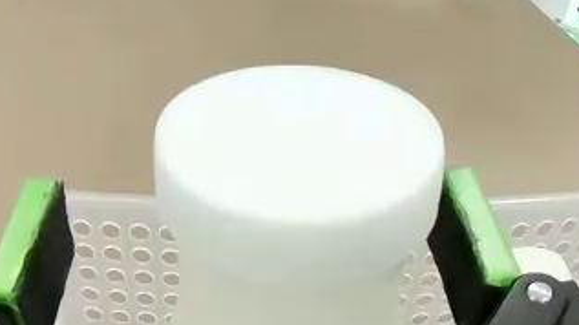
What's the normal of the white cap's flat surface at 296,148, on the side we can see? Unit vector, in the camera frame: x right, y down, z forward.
x=0.05, y=-0.80, z=-0.60
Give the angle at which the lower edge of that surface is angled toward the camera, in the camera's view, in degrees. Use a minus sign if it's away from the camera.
54
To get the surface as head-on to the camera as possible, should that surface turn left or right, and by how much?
turn it 5 deg left
